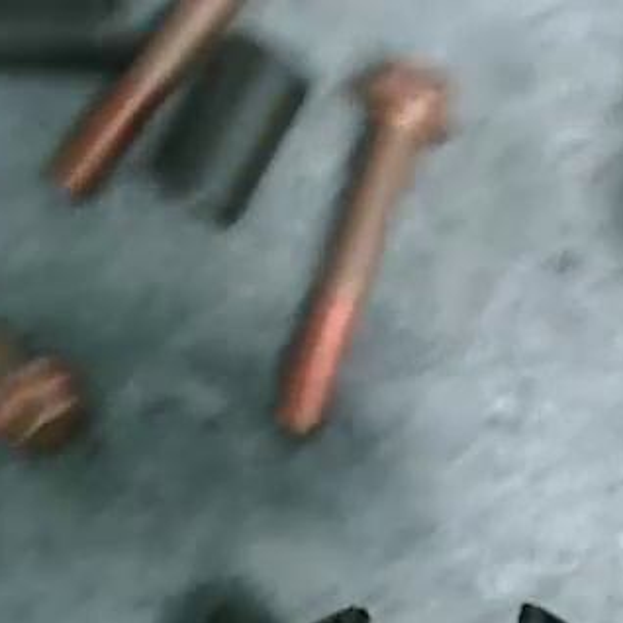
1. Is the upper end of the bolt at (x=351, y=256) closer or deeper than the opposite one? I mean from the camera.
Deeper
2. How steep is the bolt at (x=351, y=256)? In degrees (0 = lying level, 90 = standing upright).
1 degree
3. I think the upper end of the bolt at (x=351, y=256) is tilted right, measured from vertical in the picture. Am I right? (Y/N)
Y
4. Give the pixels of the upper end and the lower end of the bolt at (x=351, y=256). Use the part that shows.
(x=420, y=64) and (x=287, y=431)
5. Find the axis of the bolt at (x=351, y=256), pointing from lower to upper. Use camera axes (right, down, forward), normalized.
[0.35, -0.92, 0.19]
